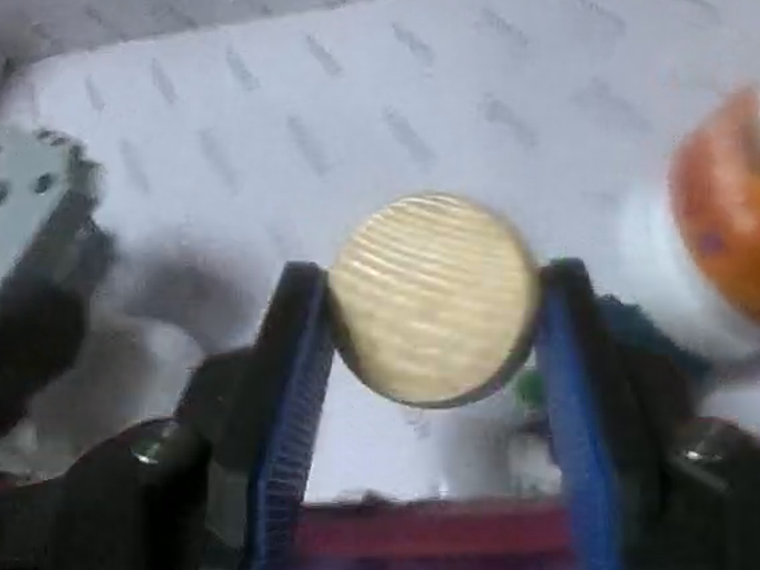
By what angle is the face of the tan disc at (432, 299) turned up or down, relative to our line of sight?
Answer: 17 deg up.
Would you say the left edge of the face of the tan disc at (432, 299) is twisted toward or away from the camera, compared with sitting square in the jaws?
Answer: Away from the camera.
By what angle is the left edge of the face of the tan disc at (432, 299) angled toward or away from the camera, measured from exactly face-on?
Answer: 13 deg away from the camera.
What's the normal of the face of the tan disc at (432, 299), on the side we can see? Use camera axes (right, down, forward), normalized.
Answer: x=-0.27, y=-0.30, z=-0.91
